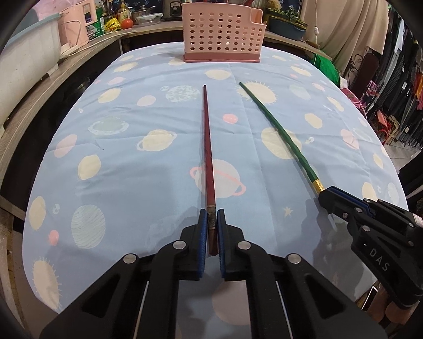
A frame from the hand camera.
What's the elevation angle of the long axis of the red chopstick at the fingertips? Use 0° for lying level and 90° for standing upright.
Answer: 2°
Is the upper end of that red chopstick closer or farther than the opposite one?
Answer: farther
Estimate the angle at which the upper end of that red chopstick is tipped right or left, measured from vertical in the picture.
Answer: left by 3°
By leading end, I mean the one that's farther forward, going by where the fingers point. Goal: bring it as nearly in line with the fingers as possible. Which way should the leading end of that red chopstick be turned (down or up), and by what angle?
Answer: turn it down by 41°
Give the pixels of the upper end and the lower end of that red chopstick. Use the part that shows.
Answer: (204,85) and (213,255)
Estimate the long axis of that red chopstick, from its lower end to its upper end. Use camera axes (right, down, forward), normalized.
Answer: (-0.05, -0.83, 0.55)
